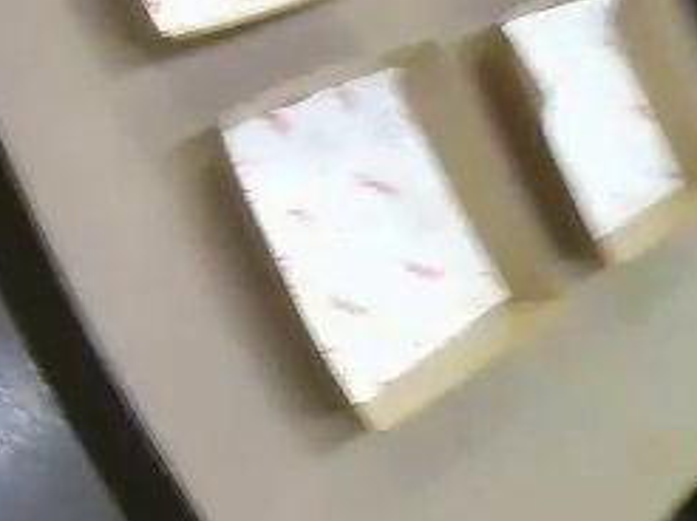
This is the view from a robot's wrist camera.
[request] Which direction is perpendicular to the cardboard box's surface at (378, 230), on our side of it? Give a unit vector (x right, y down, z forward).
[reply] (0.53, -0.23, -0.81)
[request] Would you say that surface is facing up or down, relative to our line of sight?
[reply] Up.
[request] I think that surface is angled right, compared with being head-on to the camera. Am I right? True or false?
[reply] True.
